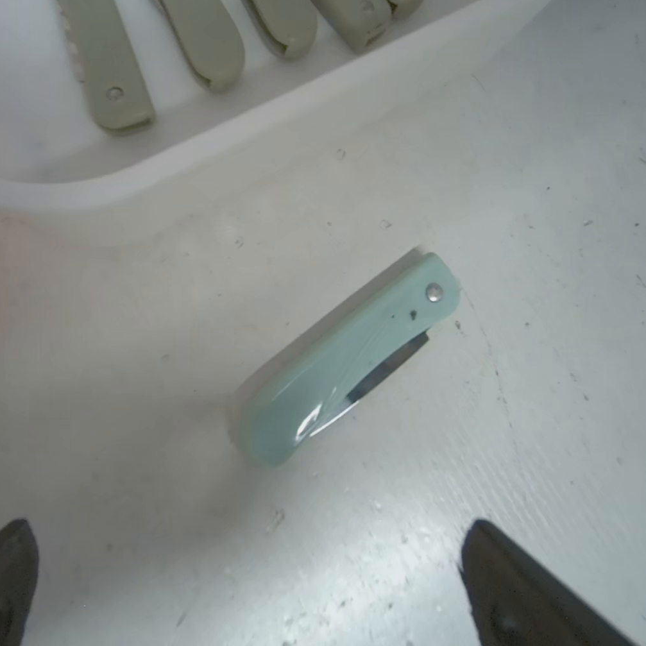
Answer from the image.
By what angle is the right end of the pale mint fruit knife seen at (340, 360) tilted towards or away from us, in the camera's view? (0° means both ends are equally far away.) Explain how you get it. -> Ends: right (448, 267); left (238, 448)
Axis, left to right (right, down, forward): x=0.75, y=-0.61, z=0.25
Result: 15 deg away
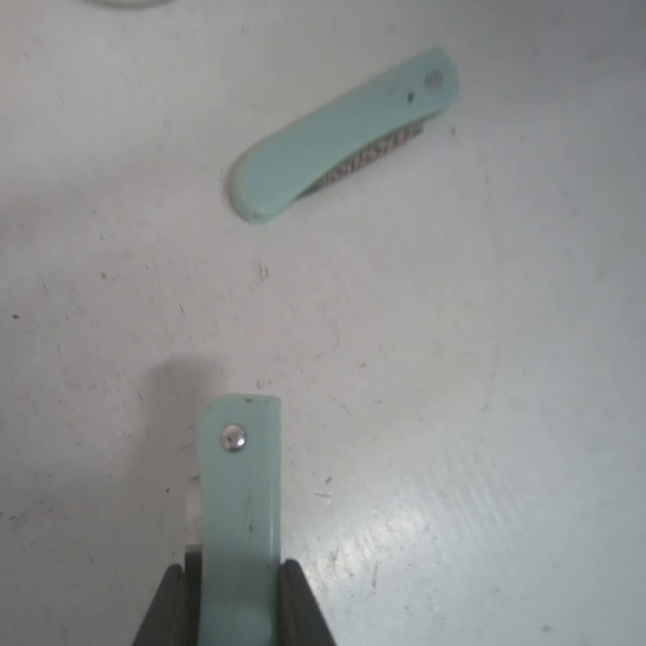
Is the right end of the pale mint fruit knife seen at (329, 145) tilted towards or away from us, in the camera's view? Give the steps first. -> Ends: right (457, 74); left (231, 201)
Axis, left to right (right, down, forward): x=0.81, y=-0.47, z=0.34
Result: away
